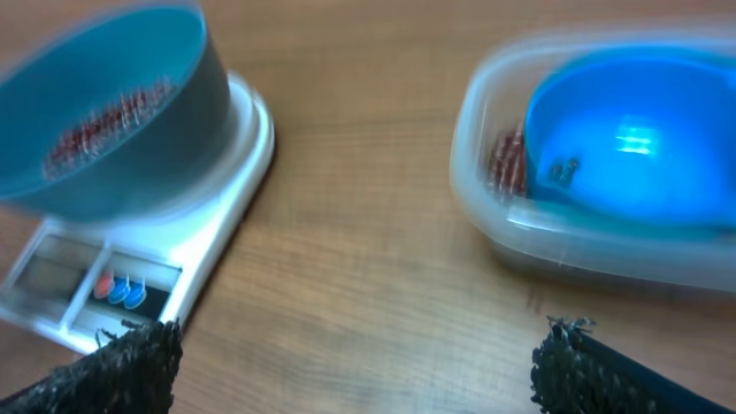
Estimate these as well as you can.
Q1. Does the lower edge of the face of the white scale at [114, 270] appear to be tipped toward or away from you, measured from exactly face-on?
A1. toward

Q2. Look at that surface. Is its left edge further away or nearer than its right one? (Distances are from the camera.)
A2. further away

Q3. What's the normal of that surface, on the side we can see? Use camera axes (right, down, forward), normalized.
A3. (-0.24, -0.45, -0.86)

